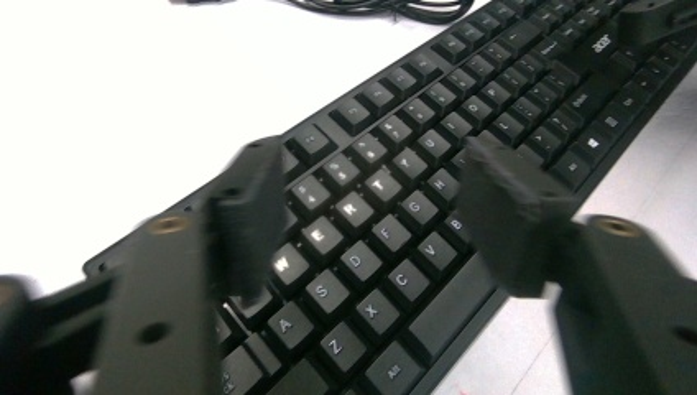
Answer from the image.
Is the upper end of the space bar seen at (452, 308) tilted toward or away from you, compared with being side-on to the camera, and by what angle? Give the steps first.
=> Ends: upper (492, 265); lower (412, 352)
Axis, lower to upper (right, down, forward): [0.73, -0.55, 0.40]
Result: Away by 25°.
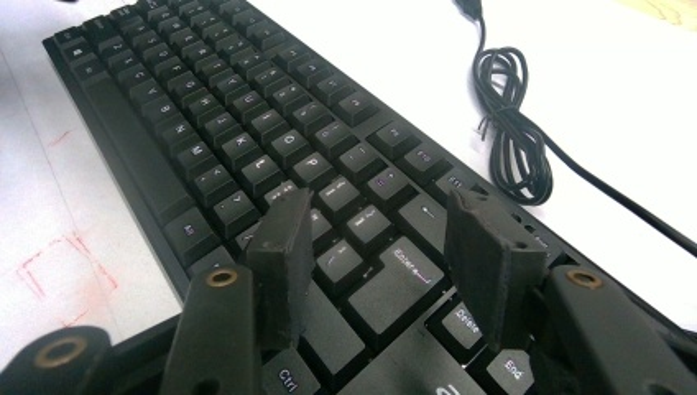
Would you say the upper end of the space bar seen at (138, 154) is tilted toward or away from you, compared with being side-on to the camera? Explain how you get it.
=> Ends: upper (95, 82); lower (176, 217)
Axis, lower to upper (right, down, forward): [-0.62, -0.63, 0.46]
Result: Away.
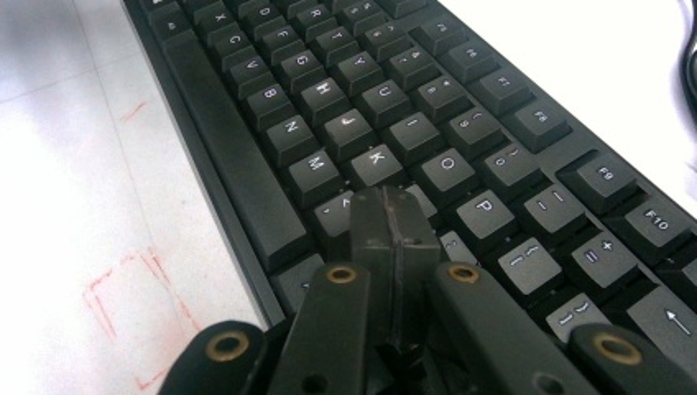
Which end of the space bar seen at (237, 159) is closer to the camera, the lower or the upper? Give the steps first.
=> Ends: lower (289, 261); upper (178, 42)
Axis, upper to lower (right, down, forward): [0.50, 0.75, -0.43]
Result: Lower.
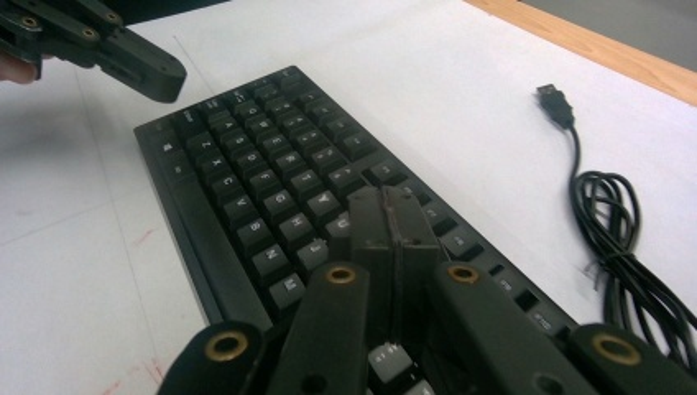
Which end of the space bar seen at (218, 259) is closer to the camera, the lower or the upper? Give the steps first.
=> Ends: lower (255, 336); upper (181, 182)
Axis, upper to lower (right, down, forward): [0.55, 0.63, -0.55]
Result: Lower.
